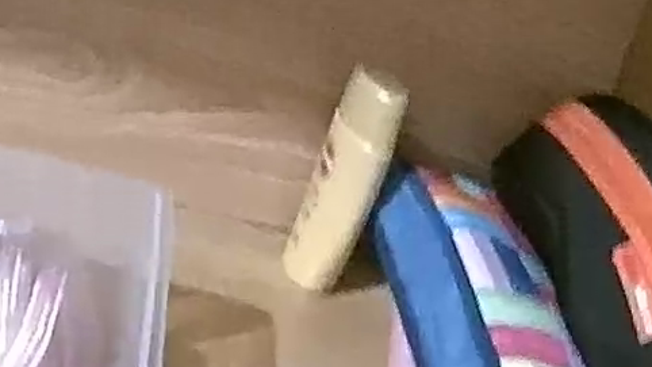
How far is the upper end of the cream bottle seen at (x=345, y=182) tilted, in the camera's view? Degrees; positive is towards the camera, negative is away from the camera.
24
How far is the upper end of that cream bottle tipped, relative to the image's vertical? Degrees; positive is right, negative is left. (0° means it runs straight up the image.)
22
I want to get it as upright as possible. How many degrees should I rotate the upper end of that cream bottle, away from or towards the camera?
turn it 1° away from the camera
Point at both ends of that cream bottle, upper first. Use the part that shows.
(x=386, y=74) and (x=299, y=288)
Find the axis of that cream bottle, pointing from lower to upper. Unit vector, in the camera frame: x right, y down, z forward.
[0.37, -0.83, -0.42]
